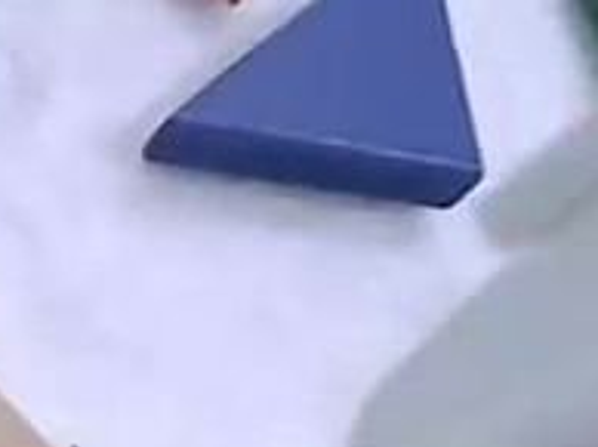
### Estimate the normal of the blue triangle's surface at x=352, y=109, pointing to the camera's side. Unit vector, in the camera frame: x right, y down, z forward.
x=0.54, y=-0.56, z=-0.63

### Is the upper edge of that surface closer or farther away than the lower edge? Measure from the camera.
Farther away

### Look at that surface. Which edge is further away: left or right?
The right edge

